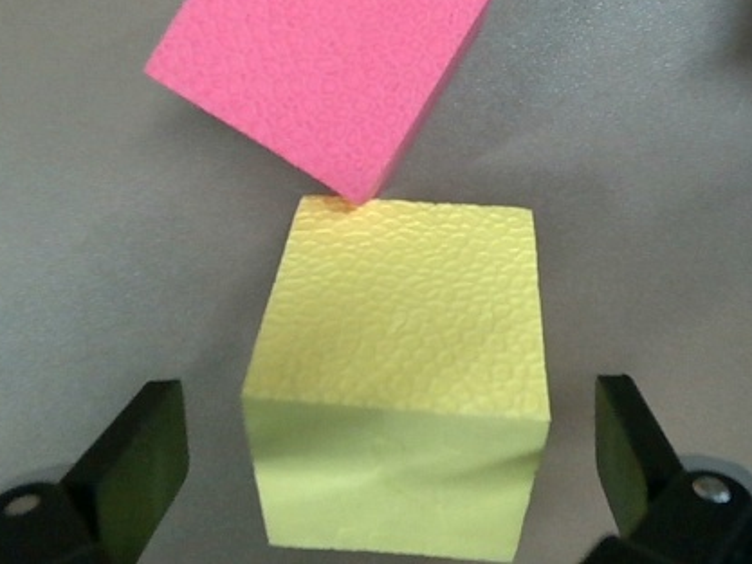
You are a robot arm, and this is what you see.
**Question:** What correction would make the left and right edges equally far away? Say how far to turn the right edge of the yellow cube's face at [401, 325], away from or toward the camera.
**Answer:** 0°

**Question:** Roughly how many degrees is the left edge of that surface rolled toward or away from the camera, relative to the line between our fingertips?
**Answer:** 2° toward the camera

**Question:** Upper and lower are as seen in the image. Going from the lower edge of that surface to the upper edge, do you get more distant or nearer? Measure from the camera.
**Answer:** more distant

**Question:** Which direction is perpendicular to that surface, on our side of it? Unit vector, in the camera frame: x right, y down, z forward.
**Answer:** [-0.03, -0.66, -0.75]

